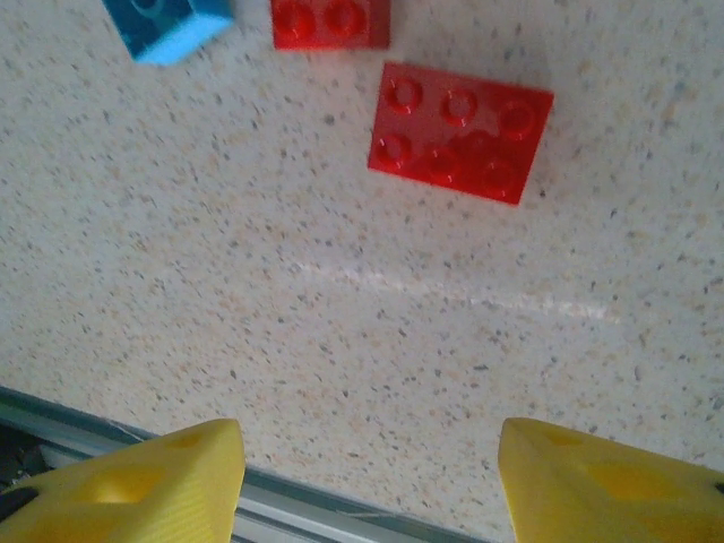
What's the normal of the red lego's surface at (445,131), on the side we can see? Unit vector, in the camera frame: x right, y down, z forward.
x=-0.35, y=0.30, z=-0.89

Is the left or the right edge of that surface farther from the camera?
left

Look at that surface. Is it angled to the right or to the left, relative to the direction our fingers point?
left

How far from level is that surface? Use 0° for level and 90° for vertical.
5 degrees

